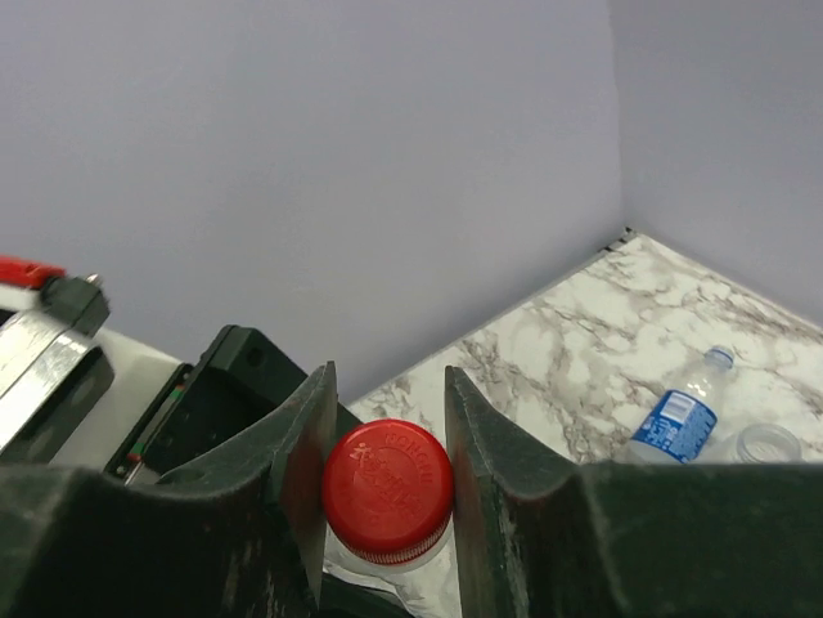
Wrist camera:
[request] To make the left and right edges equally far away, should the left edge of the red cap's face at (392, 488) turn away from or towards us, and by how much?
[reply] turn it towards us by 3 deg
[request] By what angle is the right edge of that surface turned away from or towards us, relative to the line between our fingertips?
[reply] 0 deg
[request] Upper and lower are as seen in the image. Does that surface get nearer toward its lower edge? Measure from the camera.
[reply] yes
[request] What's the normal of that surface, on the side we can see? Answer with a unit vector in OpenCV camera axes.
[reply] x=-0.02, y=-0.48, z=-0.88
